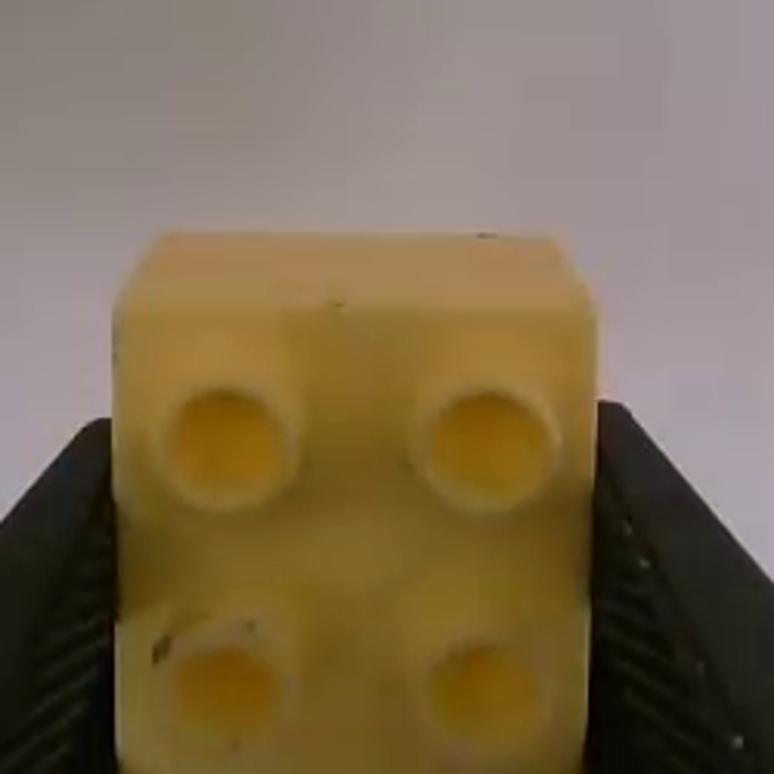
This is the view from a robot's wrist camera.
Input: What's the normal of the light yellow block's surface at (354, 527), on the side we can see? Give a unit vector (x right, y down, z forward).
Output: [0.07, 0.24, -0.97]
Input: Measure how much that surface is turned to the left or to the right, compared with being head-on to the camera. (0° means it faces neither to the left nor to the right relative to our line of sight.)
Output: To the right by 3°.
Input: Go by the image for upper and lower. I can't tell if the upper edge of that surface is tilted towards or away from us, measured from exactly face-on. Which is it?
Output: Towards us.
